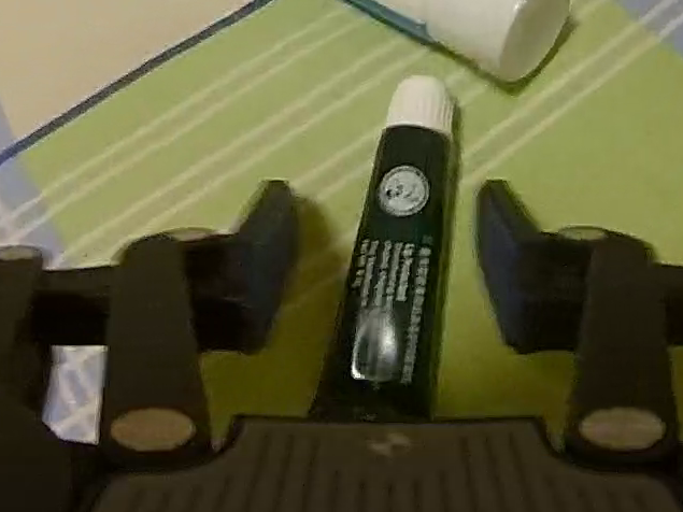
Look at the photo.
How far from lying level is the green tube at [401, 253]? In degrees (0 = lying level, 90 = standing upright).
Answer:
2°
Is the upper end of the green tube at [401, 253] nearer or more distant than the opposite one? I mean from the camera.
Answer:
more distant
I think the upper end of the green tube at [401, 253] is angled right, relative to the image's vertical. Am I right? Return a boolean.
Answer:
true
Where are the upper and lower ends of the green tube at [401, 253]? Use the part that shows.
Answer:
[427, 77] and [373, 428]
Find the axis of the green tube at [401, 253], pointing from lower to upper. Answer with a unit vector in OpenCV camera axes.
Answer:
[0.17, -0.92, 0.34]
